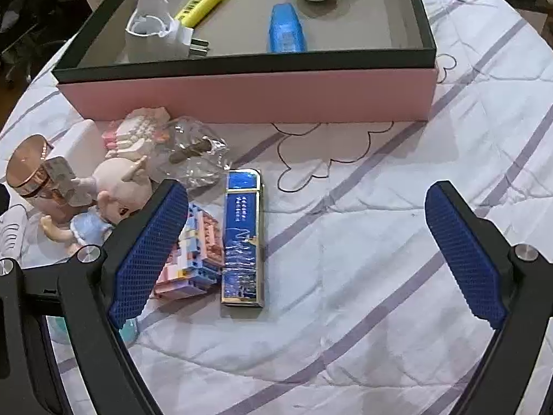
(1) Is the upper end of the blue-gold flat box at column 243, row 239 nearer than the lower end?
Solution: No
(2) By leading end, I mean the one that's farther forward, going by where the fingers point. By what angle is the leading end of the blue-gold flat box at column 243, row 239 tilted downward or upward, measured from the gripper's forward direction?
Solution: Upward by 33°
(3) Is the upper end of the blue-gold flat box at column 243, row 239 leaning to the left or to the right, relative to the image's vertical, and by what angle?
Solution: To the right by 1°
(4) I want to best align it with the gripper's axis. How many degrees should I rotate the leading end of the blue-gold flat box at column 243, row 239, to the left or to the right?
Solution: Turn it to the right by 4°
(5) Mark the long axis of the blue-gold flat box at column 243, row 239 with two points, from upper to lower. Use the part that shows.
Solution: column 245, row 169 and column 242, row 308
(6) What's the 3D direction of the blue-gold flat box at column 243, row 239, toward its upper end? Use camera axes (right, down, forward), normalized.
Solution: x=-0.01, y=-0.92, z=0.39
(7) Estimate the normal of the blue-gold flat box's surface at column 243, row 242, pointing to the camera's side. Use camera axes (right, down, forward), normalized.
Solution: x=-0.09, y=-0.38, z=-0.92
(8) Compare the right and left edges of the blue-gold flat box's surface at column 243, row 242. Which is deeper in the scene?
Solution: The left edge
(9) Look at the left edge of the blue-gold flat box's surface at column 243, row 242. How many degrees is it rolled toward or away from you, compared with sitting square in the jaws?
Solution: Away from me by 1°
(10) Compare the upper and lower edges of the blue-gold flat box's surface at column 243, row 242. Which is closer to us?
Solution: The lower edge
